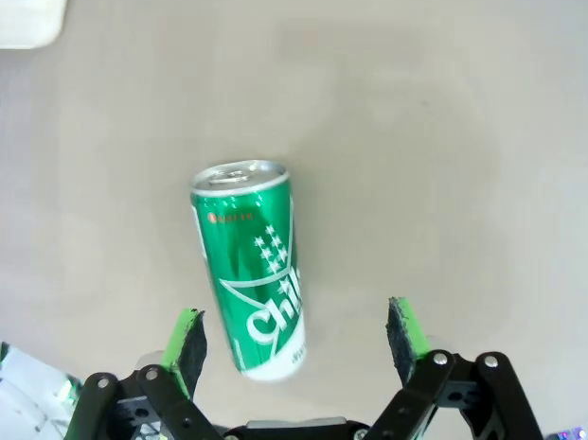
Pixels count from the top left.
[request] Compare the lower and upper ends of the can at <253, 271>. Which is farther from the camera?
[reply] lower
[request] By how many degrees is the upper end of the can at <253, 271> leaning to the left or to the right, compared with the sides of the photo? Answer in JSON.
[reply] {"direction": "left", "degrees": 11}
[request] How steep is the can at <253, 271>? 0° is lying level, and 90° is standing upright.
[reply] 4°
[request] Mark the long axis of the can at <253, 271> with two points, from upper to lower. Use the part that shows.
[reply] <234, 162> and <276, 380>
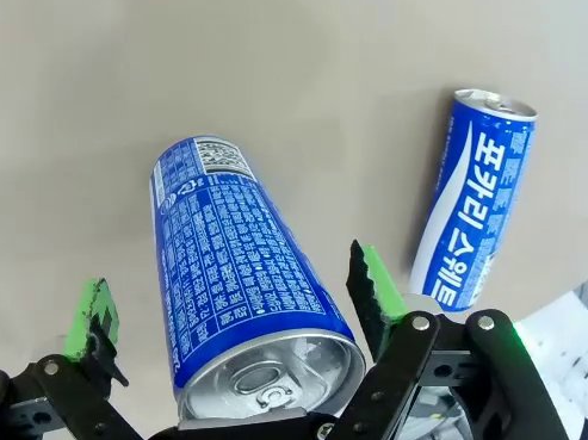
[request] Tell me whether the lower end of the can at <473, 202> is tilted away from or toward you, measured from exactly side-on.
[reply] away
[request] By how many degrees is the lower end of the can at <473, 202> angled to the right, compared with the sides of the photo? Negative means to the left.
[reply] -16
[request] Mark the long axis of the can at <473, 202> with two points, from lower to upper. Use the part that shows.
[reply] <438, 308> and <498, 93>
